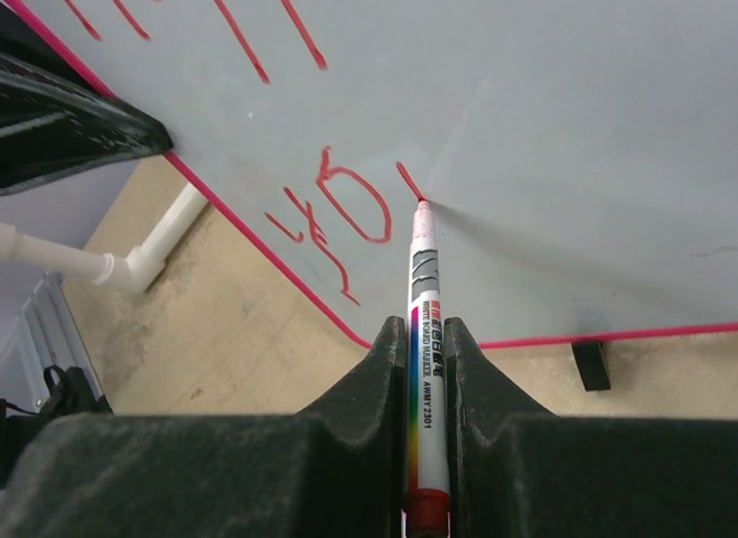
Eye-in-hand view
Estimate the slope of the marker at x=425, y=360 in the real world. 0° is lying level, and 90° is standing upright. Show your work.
Ends: upper x=421, y=200; lower x=428, y=537
Axis, lower to upper (right, down, forward): x=0.08, y=-0.52, z=0.85
Up: x=-0.59, y=-0.32, z=-0.74
Result: 31 degrees.
